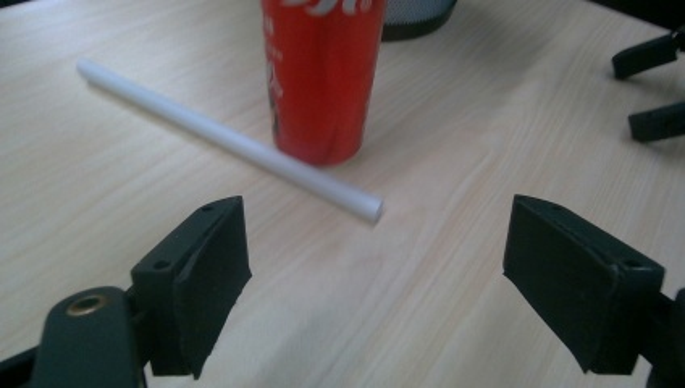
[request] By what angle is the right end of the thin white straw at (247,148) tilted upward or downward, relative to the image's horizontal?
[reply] Downward by 26 degrees.
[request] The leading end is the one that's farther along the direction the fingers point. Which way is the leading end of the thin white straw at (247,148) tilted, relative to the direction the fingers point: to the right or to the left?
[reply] To the left.
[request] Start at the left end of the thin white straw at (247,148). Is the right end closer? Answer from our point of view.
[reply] Yes.
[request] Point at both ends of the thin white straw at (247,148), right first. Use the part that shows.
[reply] (380,213) and (77,64)
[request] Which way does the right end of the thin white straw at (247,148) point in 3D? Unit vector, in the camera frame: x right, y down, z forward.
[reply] [0.87, 0.43, -0.23]
